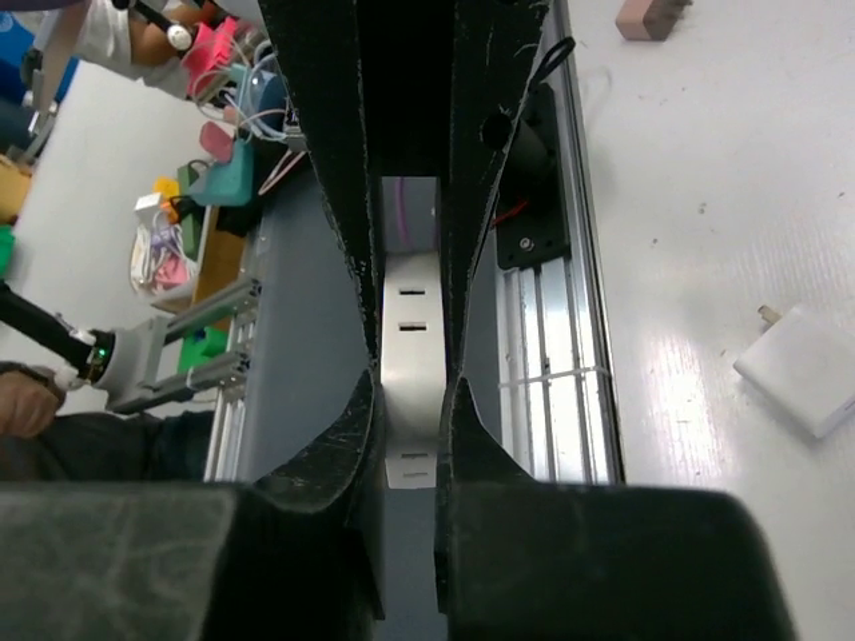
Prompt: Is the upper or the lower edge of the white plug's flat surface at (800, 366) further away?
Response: upper

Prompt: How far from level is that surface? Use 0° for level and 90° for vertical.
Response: 1°

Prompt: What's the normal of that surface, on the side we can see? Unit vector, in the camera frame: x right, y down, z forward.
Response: x=-0.66, y=-0.30, z=-0.69

